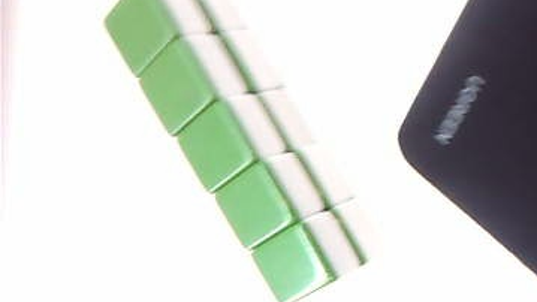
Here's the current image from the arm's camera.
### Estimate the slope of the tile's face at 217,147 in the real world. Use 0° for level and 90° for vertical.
2°.

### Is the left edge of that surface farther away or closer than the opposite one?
Farther away.

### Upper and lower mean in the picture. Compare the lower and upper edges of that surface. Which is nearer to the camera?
The upper edge.

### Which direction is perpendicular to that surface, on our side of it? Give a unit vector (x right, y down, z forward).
[-0.68, 0.21, -0.70]

